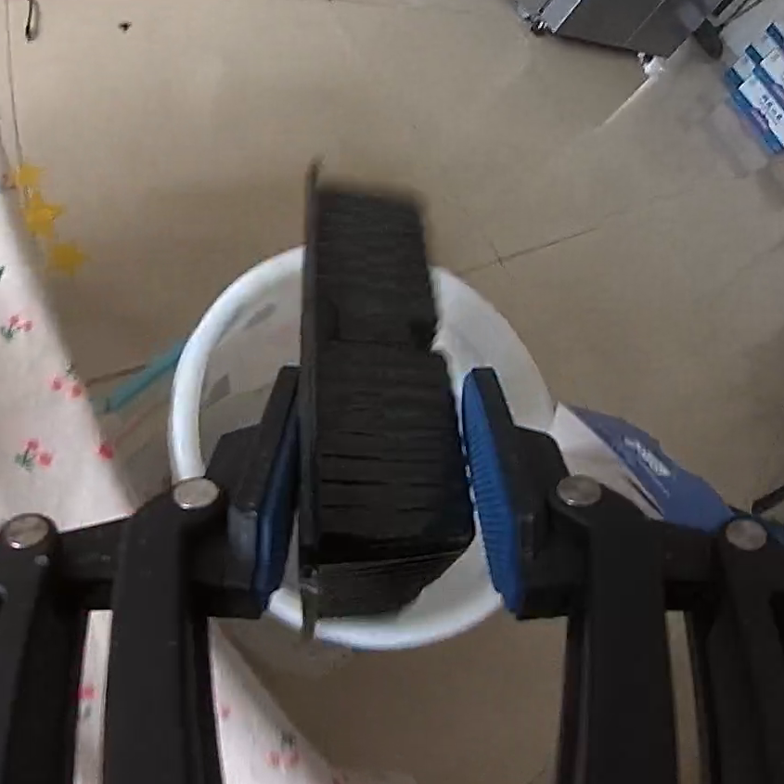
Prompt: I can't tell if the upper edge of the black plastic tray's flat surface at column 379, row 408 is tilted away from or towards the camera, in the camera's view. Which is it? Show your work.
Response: Normal (right, down, forward): x=0.20, y=-0.50, z=-0.84
Result: away from the camera

